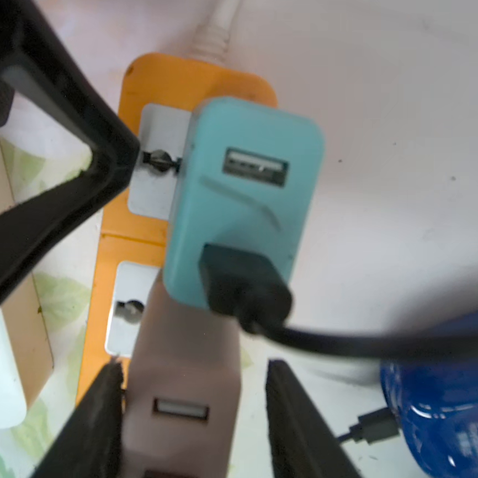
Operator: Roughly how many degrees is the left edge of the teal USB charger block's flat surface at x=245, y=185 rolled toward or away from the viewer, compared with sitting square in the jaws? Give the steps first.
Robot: Normal (right, down, forward): x=0.15, y=0.29, z=-0.94
Line between the fingertips: x=0.99, y=0.00, z=0.11
Result: toward the viewer by 3 degrees
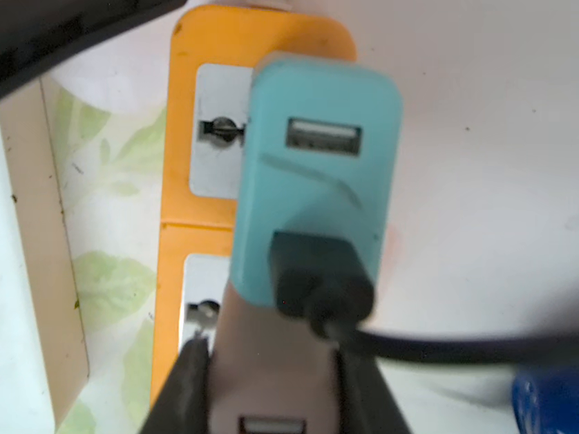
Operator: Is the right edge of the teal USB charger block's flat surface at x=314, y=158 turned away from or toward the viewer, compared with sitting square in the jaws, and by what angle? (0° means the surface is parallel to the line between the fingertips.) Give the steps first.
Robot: Normal (right, down, forward): x=0.01, y=0.22, z=-0.98
Line between the fingertips: x=1.00, y=0.00, z=0.03
Result: toward the viewer by 1 degree
